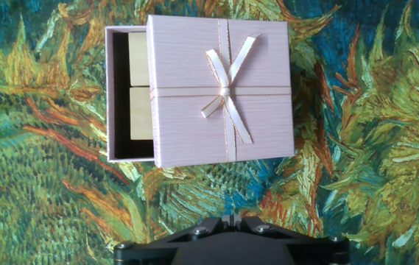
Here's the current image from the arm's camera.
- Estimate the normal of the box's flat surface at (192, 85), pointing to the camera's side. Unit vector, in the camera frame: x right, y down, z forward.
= x=0.23, y=-0.02, z=-0.97
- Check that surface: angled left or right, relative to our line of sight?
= right
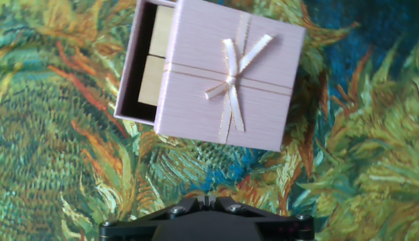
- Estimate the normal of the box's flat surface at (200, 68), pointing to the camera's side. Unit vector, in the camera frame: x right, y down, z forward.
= x=0.24, y=0.10, z=-0.97
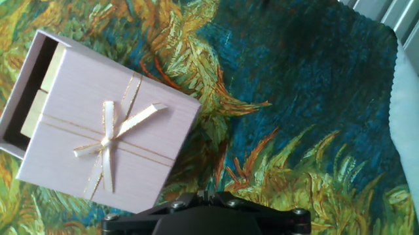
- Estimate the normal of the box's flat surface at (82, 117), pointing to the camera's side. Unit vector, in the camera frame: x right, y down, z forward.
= x=0.20, y=0.24, z=-0.95
